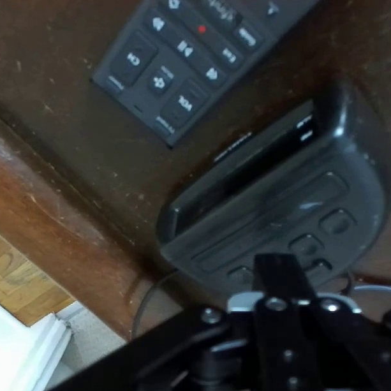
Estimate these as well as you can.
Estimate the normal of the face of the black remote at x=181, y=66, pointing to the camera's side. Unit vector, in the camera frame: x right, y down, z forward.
(-0.23, 0.57, -0.78)
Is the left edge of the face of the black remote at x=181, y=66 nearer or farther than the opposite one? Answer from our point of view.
farther
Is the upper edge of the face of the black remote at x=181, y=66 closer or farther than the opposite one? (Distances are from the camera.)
closer
